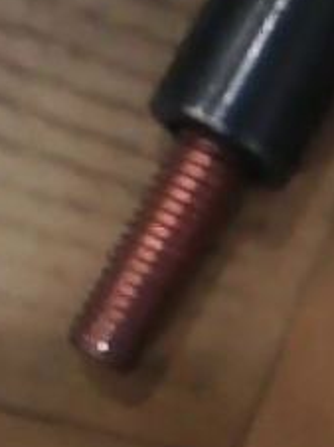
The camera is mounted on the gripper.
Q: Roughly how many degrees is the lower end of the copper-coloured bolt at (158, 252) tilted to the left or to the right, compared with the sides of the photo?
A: left by 32°
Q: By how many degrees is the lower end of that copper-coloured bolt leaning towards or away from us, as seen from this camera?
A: towards by 1°
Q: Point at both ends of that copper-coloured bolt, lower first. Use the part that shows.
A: (92, 358) and (225, 143)
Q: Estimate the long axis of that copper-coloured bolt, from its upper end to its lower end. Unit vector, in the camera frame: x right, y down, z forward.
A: (-0.54, 0.84, -0.05)
